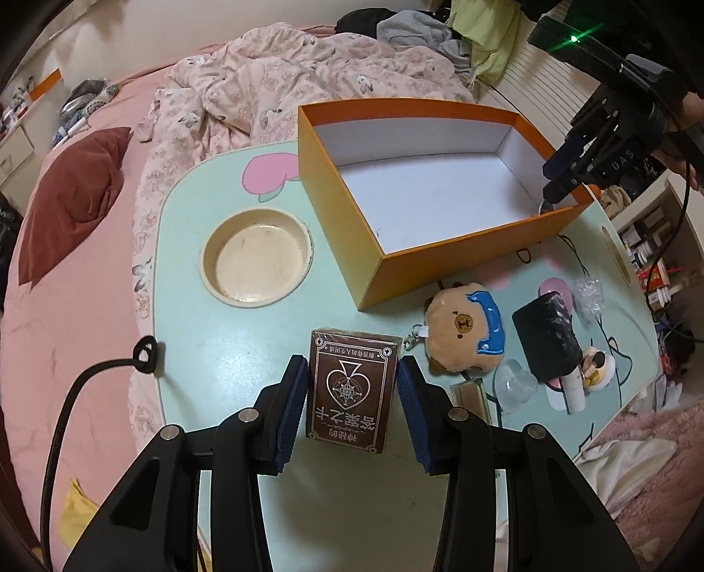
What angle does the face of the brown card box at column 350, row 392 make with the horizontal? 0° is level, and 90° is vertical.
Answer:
22 degrees
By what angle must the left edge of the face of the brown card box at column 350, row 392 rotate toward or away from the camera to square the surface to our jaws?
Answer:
Turn it 12 degrees toward the camera
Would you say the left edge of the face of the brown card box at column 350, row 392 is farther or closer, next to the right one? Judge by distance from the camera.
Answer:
Farther
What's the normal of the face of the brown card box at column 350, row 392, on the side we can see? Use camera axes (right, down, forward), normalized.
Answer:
(-0.19, -0.20, -0.96)
